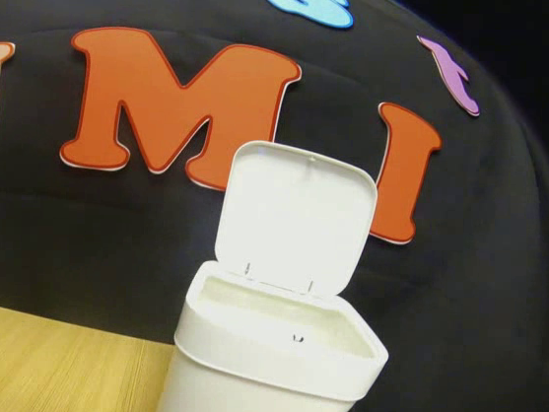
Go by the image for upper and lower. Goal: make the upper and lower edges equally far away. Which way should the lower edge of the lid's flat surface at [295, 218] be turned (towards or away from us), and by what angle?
Turn it towards us by 8°.
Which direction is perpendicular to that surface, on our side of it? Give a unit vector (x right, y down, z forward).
x=0.02, y=0.09, z=-1.00
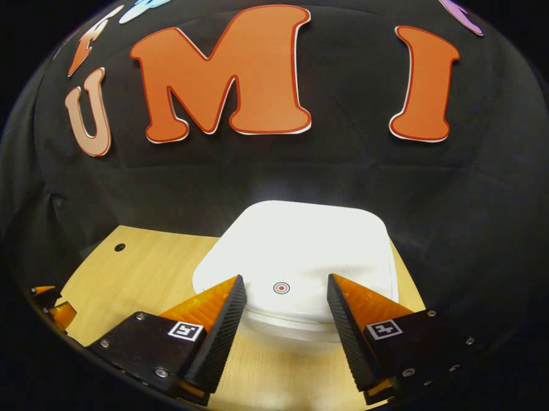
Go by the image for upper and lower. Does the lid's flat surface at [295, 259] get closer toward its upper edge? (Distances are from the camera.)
Nope.
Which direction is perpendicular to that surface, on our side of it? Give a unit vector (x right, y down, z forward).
x=-0.05, y=-0.89, z=-0.46
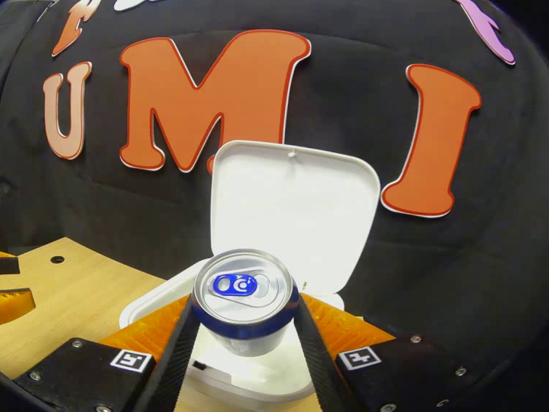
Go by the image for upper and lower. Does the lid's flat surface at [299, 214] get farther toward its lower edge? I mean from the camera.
Yep.
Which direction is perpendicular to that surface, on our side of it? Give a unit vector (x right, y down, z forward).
x=-0.37, y=0.29, z=-0.88
